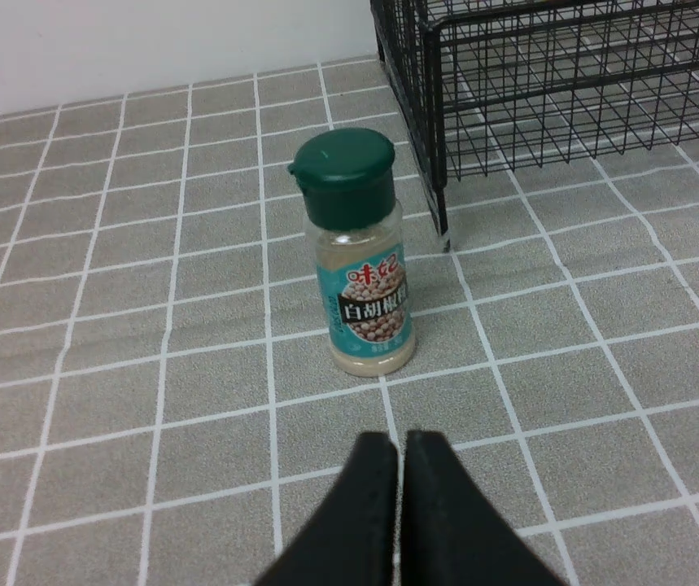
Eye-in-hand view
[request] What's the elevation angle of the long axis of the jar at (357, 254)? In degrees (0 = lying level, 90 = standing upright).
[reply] 88°
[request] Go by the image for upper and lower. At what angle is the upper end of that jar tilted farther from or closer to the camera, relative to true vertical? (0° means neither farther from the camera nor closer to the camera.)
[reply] farther from the camera by 2°
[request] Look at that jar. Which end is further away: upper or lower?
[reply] the lower end
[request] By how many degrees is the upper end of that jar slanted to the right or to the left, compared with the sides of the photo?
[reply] to the left by 9°
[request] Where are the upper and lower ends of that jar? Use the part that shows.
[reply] (338, 129) and (376, 376)
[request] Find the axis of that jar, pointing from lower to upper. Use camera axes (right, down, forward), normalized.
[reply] (-0.13, -0.76, -0.63)
